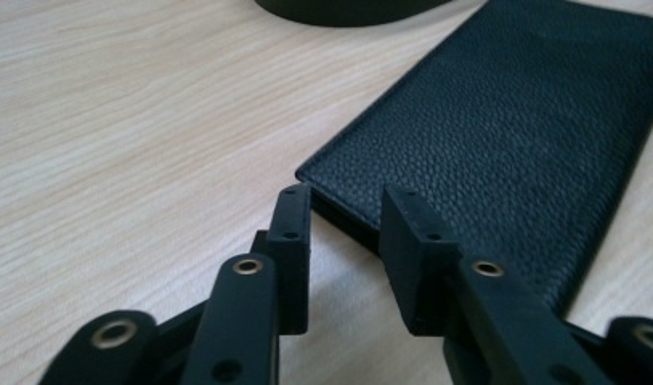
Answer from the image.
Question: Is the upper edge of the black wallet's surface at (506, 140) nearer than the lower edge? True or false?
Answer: false

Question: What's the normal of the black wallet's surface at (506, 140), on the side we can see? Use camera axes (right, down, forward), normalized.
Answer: (-0.03, -0.57, -0.82)

